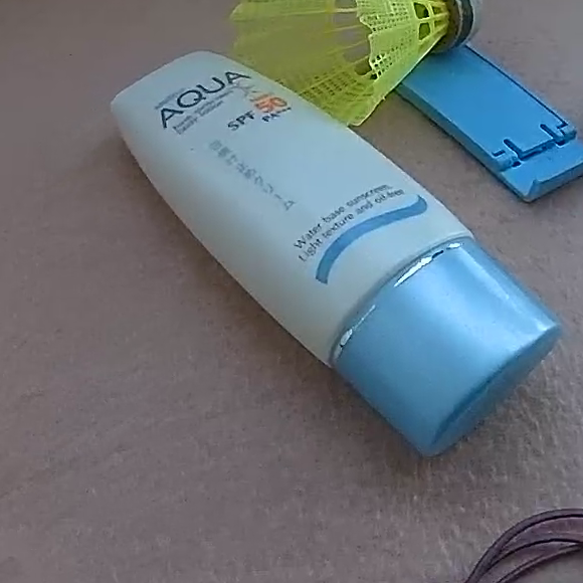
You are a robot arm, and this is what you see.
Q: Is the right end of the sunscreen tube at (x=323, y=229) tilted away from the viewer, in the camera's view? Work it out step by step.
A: Ends: right (x=501, y=401); left (x=143, y=66)
Axis, left to right (right, down, forward): [0.60, 0.63, -0.49]
Result: No.
